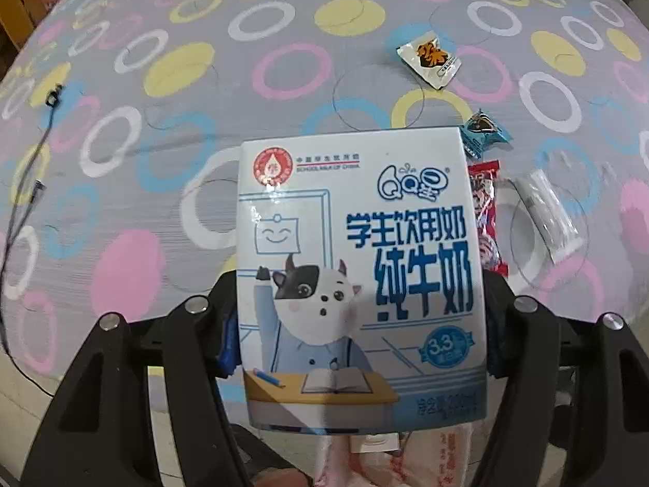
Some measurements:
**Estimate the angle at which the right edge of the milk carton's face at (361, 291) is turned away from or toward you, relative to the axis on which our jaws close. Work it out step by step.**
Normal (right, down, forward): x=-0.11, y=-0.09, z=-0.99
Line between the fingertips: x=1.00, y=0.02, z=-0.10
Result: 1° toward

